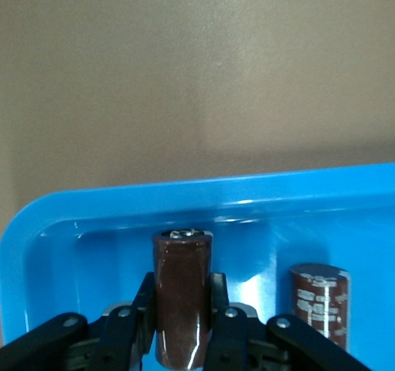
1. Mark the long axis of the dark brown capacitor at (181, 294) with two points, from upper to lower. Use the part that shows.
(179, 229) and (185, 369)
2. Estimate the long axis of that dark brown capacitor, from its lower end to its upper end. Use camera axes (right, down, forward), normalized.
[-0.04, -1.00, -0.01]
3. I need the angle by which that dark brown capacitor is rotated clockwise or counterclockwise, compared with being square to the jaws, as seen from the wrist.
1 deg counterclockwise.
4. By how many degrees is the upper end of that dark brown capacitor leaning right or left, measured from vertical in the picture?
3 deg left.
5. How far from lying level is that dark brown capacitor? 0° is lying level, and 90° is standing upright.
0 deg.
